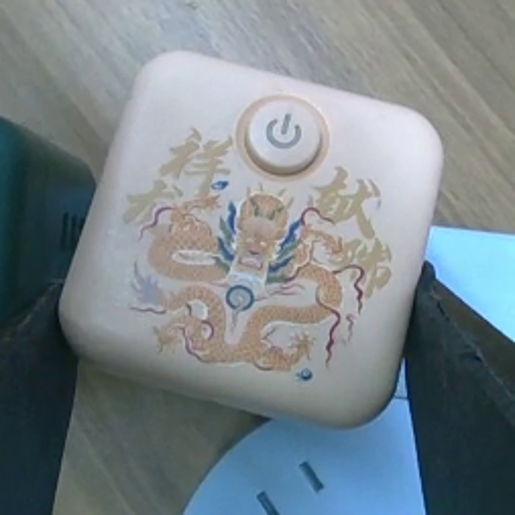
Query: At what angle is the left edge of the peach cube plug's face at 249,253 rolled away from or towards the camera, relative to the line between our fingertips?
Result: Towards by 2 degrees.
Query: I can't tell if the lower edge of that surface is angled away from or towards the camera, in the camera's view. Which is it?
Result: Towards.
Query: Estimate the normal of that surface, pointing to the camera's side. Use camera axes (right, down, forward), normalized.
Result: x=0.02, y=-0.18, z=-0.98
